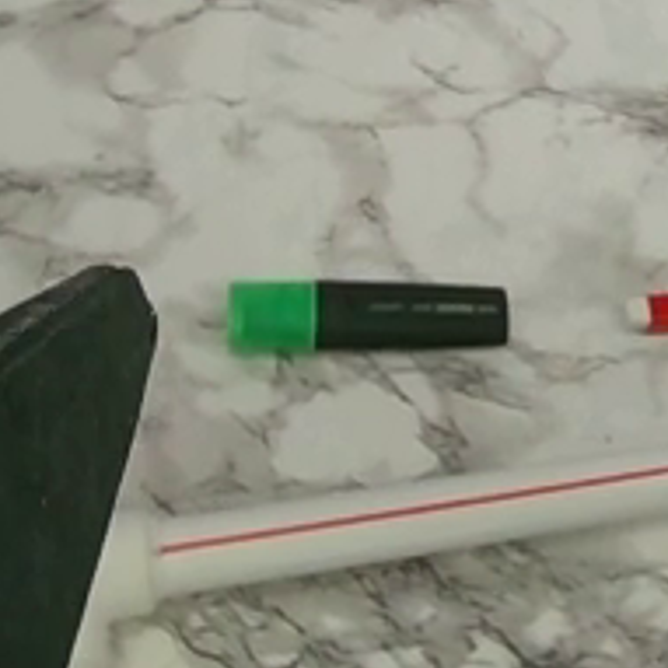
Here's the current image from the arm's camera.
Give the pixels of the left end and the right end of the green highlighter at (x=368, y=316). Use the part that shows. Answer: (x=228, y=317) and (x=505, y=316)
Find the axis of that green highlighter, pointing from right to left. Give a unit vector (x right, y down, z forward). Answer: x=-1.00, y=-0.01, z=-0.09
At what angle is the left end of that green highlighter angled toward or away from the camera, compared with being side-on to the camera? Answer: 7 degrees toward
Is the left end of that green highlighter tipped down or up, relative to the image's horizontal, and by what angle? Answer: 0 degrees
